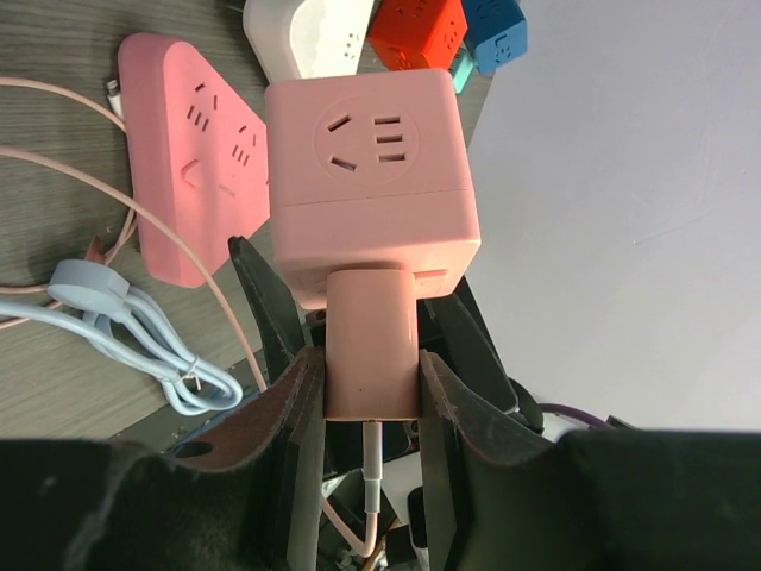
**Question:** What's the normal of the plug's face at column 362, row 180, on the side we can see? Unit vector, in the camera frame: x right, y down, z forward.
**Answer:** (0.00, -0.28, -0.96)

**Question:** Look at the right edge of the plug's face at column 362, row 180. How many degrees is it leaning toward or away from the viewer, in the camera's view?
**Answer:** 2° toward the viewer

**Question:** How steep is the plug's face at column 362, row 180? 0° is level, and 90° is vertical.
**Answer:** 79°

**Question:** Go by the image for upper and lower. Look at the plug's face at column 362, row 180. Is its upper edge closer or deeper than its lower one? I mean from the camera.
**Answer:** deeper

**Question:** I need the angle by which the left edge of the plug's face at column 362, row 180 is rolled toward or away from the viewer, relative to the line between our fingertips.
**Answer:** 1° away from the viewer

